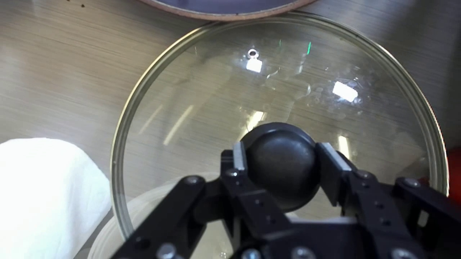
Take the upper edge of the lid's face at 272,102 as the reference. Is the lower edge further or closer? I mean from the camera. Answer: Further
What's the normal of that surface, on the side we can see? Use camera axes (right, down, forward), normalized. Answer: (-0.09, 0.41, -0.91)
